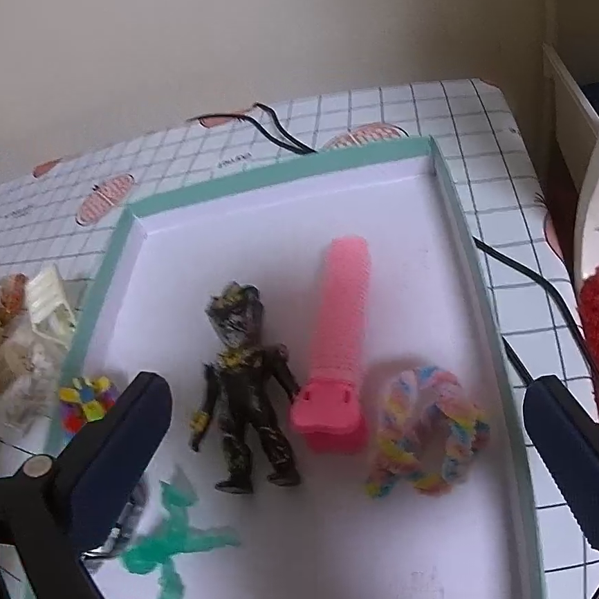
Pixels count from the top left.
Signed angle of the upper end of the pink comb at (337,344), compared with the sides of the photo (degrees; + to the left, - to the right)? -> -7
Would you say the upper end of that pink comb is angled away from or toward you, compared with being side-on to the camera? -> Away from me.
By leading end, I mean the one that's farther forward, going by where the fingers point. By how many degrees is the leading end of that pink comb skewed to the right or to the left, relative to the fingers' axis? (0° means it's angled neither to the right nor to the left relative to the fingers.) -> 7° to the right.
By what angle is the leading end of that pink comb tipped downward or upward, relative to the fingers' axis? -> 32° upward.
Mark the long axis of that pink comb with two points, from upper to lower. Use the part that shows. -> (350,235) and (323,452)
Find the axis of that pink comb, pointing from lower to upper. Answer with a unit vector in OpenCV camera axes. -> x=0.16, y=-0.79, z=0.59
